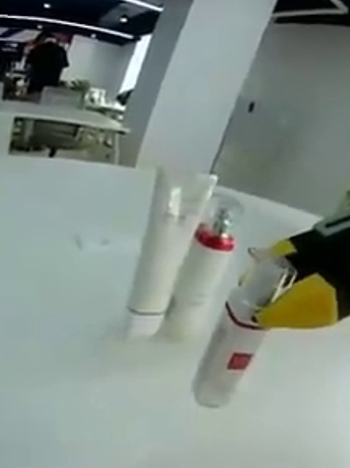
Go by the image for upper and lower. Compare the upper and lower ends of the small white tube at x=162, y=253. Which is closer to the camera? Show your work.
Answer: Ends: lower x=137, y=339; upper x=188, y=167
Axis, upper to lower (right, down, forward): (-0.28, 0.90, 0.32)
Result: Upper
